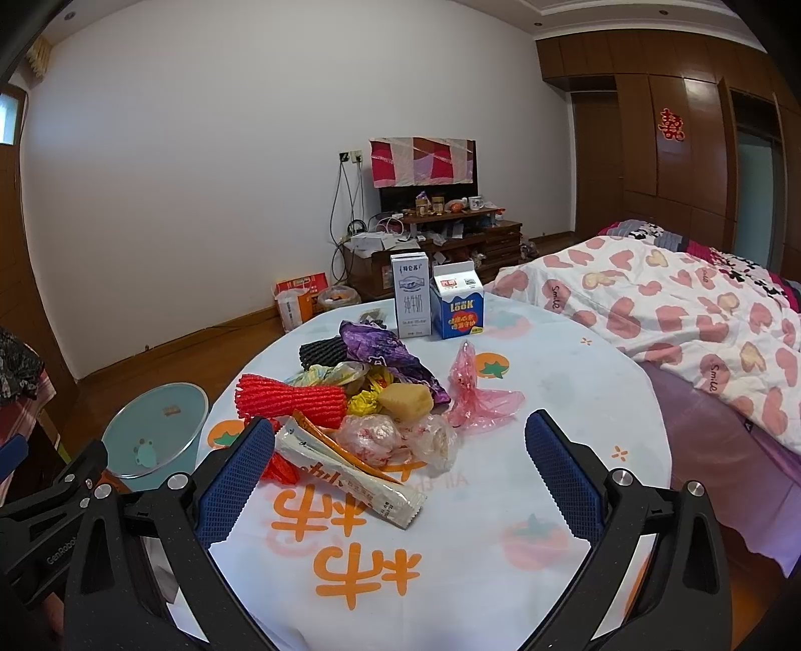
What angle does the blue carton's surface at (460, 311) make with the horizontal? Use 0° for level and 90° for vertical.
86 deg.
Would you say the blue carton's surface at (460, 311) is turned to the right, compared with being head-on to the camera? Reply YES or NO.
YES
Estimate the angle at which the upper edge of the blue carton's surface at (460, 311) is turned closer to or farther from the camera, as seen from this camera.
Closer to the camera by 24 deg.
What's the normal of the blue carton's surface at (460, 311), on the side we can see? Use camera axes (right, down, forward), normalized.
[0.24, 0.41, -0.88]
